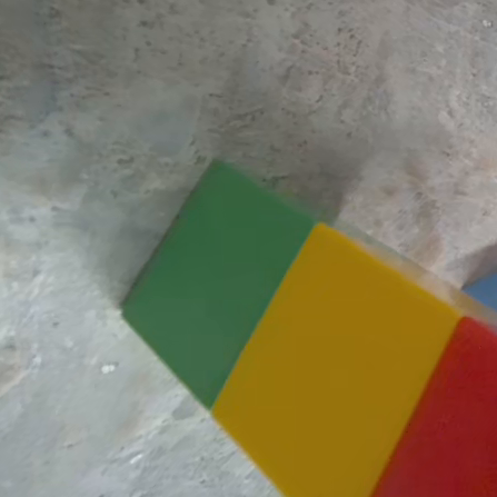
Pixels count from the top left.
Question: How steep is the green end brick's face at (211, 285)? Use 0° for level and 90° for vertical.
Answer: 85 degrees.

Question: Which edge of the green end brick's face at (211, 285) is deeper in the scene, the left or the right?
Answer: The left edge.

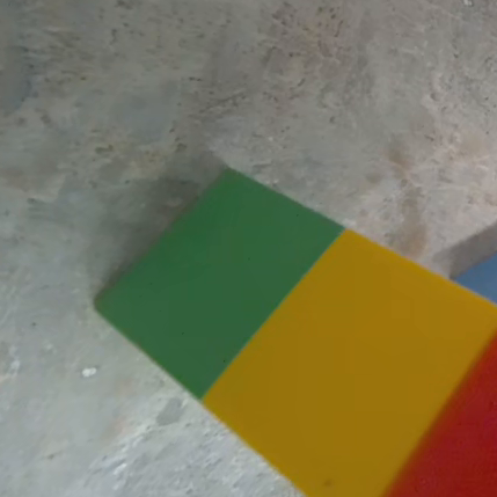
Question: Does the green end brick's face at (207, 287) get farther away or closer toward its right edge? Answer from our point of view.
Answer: Closer.

